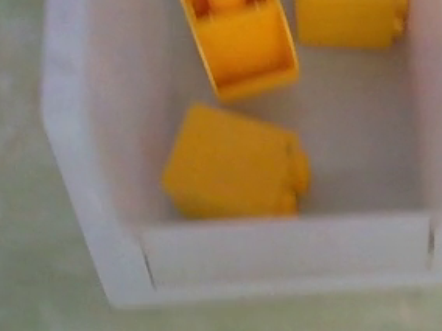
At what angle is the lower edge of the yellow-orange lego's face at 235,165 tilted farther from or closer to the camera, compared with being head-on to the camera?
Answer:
23° closer to the camera
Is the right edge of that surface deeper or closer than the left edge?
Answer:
Closer
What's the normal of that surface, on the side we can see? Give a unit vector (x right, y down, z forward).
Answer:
[-0.16, -0.38, -0.91]
